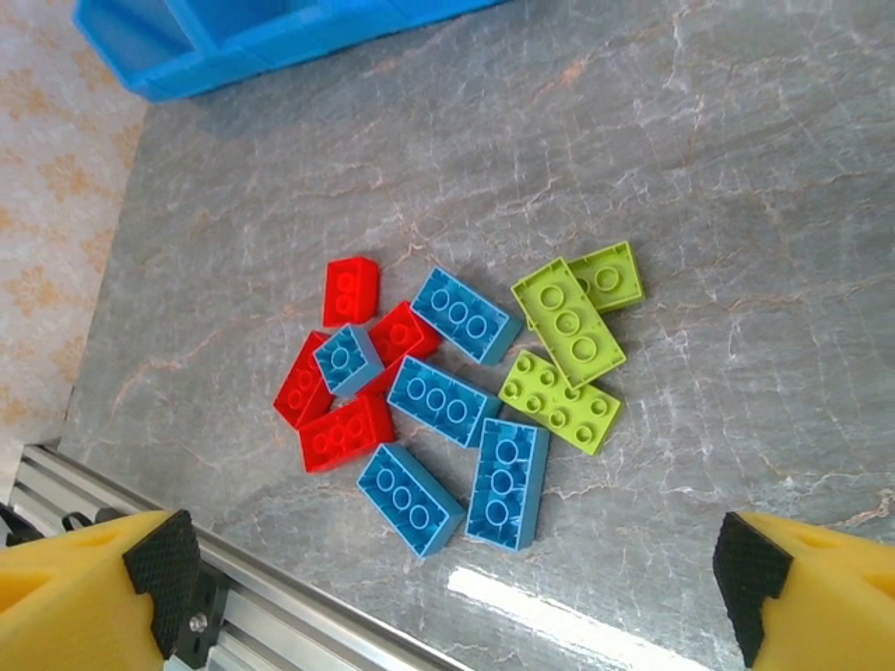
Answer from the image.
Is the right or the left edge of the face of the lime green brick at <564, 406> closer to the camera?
right
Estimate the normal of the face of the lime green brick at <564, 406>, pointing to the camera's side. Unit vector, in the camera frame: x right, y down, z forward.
x=-0.53, y=-0.20, z=-0.83
